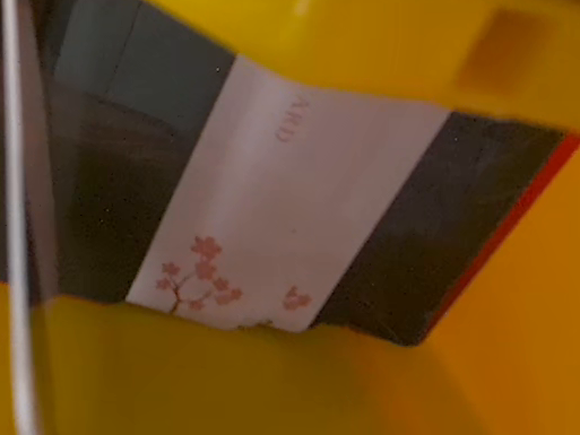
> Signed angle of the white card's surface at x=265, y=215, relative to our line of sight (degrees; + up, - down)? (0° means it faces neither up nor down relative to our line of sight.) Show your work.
Normal (right, down, forward): (0.35, 0.67, -0.66)
Result: -45
